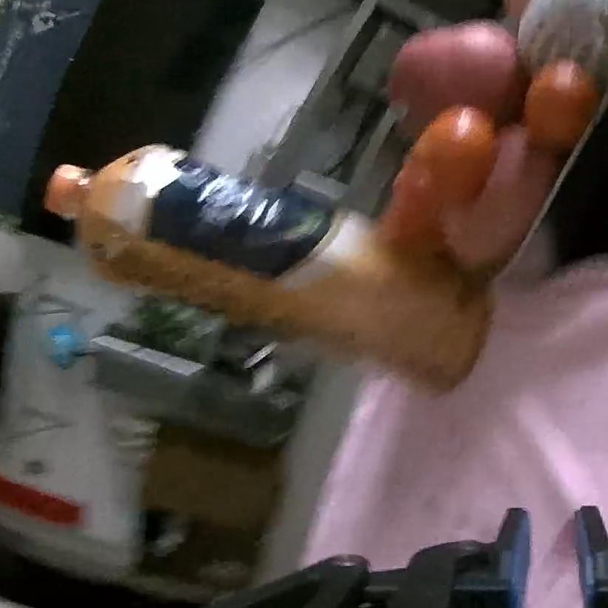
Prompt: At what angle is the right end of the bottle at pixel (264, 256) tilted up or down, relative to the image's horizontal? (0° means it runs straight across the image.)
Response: 21 degrees down.

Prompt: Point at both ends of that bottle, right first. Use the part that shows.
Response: (483, 343) and (52, 175)

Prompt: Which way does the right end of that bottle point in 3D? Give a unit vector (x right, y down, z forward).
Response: x=0.93, y=0.35, z=0.15

